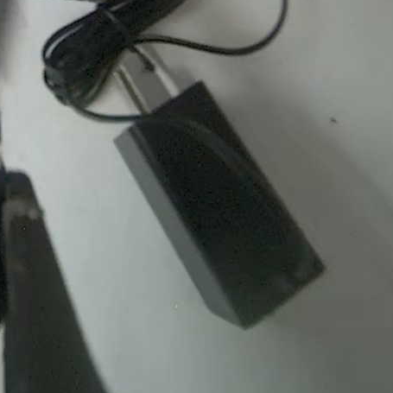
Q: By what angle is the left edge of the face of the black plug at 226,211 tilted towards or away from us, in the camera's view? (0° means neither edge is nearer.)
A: 13° towards us
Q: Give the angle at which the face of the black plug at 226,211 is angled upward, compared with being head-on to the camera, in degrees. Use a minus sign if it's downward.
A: 2
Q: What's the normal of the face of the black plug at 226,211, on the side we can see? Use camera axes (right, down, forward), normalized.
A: x=0.18, y=-0.05, z=-0.98
